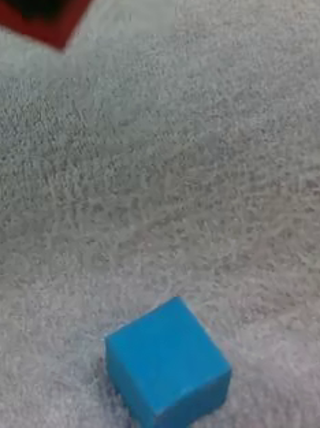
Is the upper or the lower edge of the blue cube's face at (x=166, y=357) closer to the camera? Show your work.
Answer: Normal (right, down, forward): [-0.04, -0.49, -0.87]
Result: Lower.
